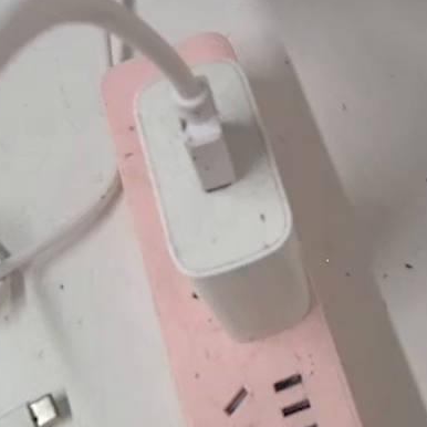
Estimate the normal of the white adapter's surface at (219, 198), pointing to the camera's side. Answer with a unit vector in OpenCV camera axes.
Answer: (-0.19, -0.34, -0.92)
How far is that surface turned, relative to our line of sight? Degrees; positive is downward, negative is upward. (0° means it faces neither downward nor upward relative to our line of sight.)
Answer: -21
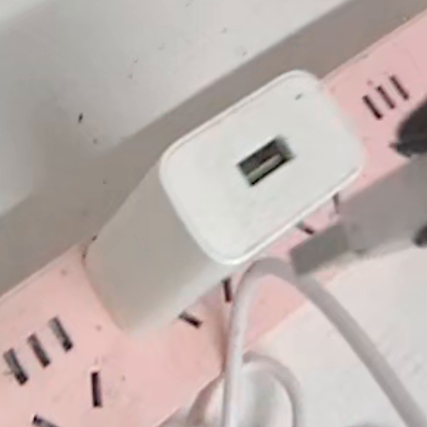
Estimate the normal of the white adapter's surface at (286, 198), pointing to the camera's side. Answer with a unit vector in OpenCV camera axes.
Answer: (0.37, -0.32, -0.87)
